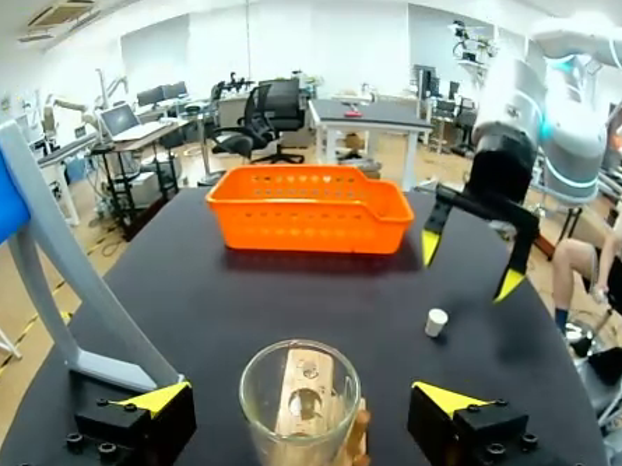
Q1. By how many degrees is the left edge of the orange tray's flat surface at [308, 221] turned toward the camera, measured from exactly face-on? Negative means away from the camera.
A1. -5

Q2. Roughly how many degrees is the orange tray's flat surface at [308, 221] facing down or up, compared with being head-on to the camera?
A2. down by 38°

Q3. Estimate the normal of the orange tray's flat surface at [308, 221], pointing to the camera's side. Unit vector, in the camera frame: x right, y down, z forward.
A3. [-0.07, 0.64, -0.76]

